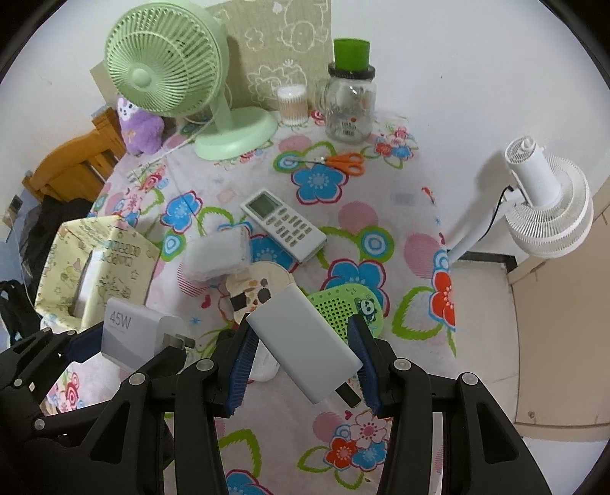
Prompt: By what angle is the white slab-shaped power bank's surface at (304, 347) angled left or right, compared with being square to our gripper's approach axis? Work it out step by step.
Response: Normal (right, down, forward): [-0.04, -0.40, -0.92]
Fingers: [-0.01, -0.20, 0.98]
Result: Left by 3°

